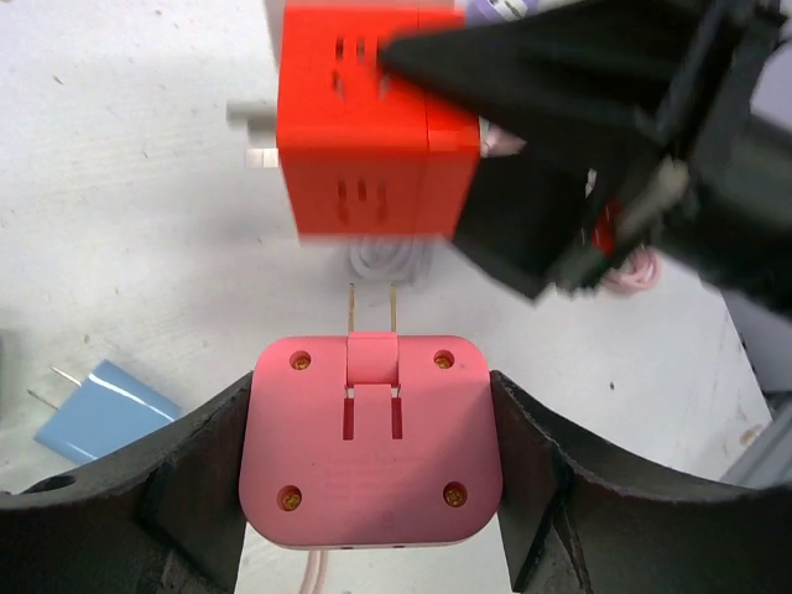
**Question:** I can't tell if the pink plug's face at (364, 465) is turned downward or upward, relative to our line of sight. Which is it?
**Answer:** Upward.

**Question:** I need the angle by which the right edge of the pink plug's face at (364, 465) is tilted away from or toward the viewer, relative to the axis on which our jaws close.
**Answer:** Away from the viewer by 2 degrees.

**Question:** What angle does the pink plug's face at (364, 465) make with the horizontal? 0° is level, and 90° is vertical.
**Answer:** 30 degrees.

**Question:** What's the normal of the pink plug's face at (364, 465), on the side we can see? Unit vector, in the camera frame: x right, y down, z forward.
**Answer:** x=0.03, y=-0.49, z=-0.87

